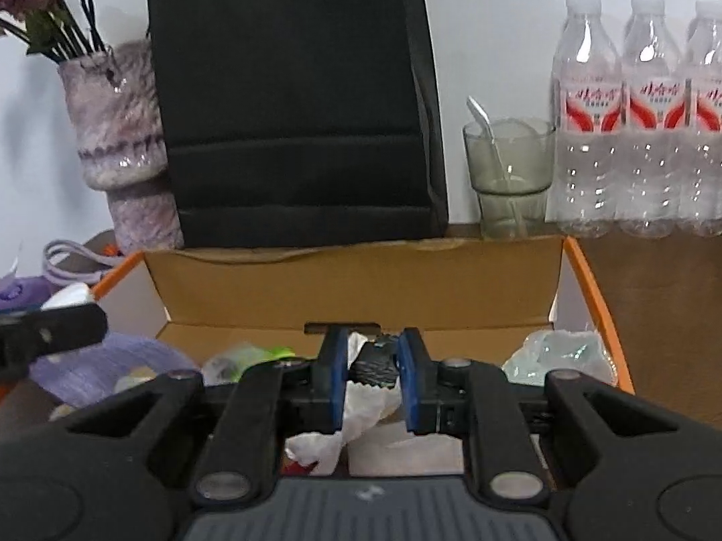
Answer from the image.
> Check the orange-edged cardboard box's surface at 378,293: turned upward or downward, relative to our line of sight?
down
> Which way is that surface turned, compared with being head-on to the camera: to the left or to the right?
left
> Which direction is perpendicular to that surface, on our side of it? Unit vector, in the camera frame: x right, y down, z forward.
x=-0.19, y=0.50, z=-0.84
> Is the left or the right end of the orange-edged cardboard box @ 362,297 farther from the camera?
left
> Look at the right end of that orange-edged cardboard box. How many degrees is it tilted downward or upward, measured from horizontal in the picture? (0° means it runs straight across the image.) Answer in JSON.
{"direction": "up", "degrees": 2}
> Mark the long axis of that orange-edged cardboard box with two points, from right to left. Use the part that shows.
631,278 and 94,300
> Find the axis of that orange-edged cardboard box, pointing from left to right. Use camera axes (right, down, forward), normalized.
x=0.97, y=-0.05, z=-0.25
